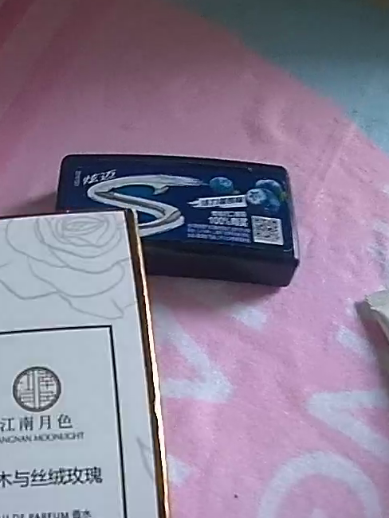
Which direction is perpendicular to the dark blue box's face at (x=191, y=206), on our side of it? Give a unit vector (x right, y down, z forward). [0.03, -0.53, -0.85]
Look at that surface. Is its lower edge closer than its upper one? yes
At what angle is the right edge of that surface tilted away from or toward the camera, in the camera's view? away by 1 degree
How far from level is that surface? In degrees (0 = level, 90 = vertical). 3 degrees
